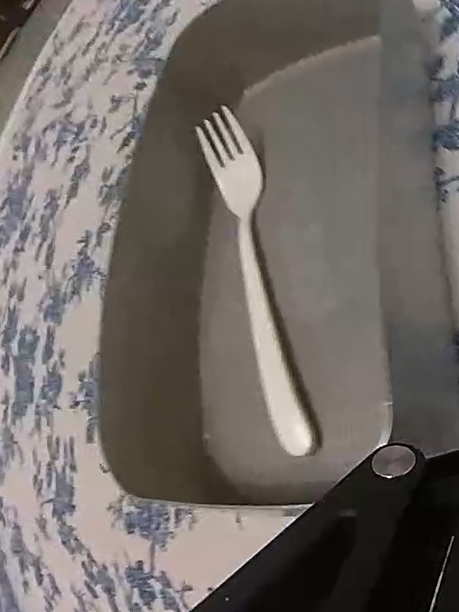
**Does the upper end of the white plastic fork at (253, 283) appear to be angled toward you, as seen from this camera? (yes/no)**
no

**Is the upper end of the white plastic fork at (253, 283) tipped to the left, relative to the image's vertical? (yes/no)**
yes

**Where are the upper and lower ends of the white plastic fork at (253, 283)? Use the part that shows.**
(232, 104) and (303, 455)

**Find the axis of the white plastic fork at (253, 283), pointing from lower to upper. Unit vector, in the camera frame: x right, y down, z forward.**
(-0.14, -0.84, 0.53)

